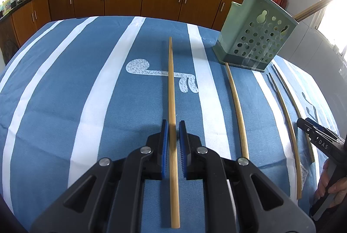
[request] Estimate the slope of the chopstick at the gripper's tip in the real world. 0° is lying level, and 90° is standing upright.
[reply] 1°
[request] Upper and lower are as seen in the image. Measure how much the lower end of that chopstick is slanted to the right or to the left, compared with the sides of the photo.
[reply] 2° right
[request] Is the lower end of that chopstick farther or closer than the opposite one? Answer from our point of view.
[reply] Closer
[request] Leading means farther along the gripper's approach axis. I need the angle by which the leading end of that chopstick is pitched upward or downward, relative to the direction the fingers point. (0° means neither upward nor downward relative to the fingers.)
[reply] 37° up
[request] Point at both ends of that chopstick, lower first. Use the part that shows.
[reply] column 175, row 228 and column 170, row 36
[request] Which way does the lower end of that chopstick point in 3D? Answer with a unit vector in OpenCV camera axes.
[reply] [0.03, 0.89, -0.46]
